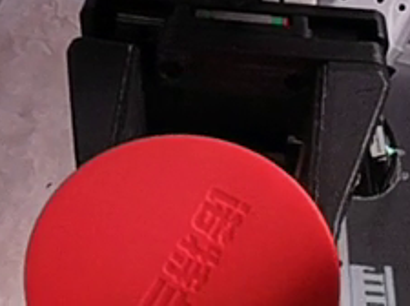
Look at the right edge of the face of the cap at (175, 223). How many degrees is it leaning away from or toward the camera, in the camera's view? 4° toward the camera.
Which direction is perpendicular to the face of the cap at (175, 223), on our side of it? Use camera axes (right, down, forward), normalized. x=-0.03, y=-0.20, z=-0.98
